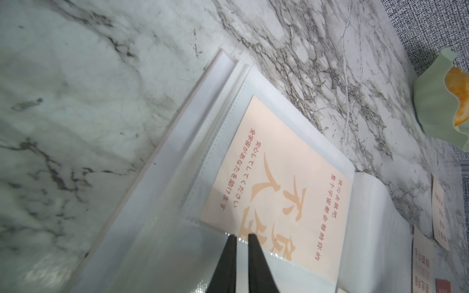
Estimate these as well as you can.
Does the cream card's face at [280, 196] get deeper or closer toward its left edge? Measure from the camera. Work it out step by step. Normal (right, down, forward): (0.45, -0.15, -0.88)
Result: Closer
